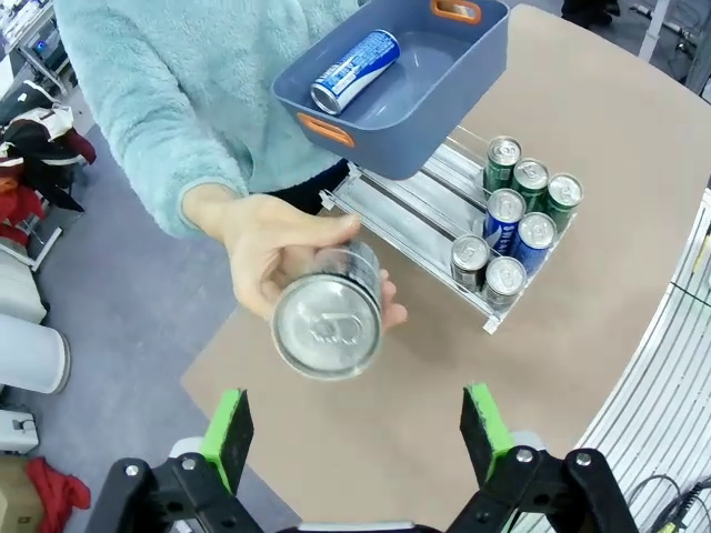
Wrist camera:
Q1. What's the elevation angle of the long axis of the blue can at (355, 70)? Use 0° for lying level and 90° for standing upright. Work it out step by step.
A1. Ends: left (318, 105); right (393, 37)
Axis, right to left (right, down, forward): [-0.64, 0.76, -0.13]
Up: [-0.23, -0.31, -0.92]
Result: 1°

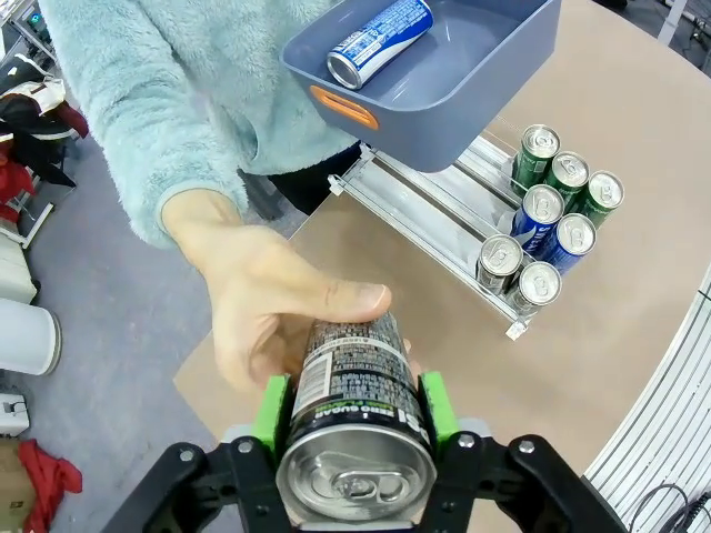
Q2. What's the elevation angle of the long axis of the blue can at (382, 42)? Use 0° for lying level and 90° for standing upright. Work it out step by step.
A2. Ends: left (334, 77); right (431, 10)
Axis, right to left (right, down, forward): [-0.72, 0.69, -0.10]
Up: [-0.21, -0.25, -0.95]
Result: 4°

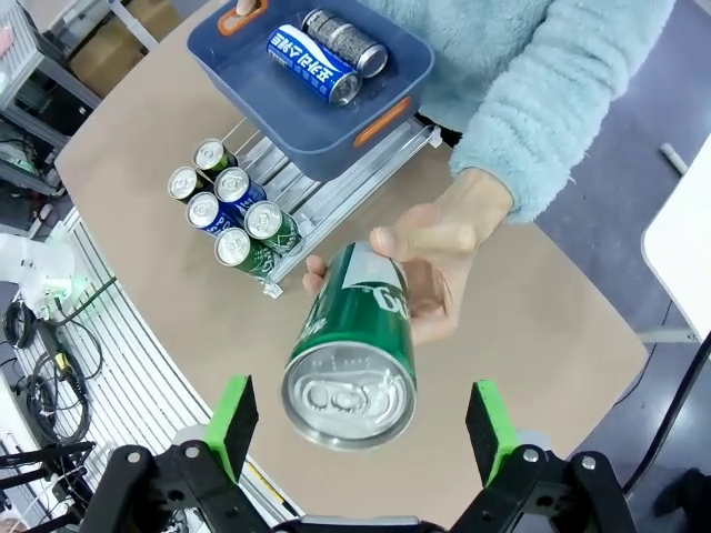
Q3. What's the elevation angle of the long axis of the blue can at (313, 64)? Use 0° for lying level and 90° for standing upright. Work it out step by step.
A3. Ends: right (353, 96); left (272, 32)
Axis, left to right (right, down, forward): [0.68, 0.72, -0.15]
Up: [-0.13, -0.16, -0.98]
Result: 3°

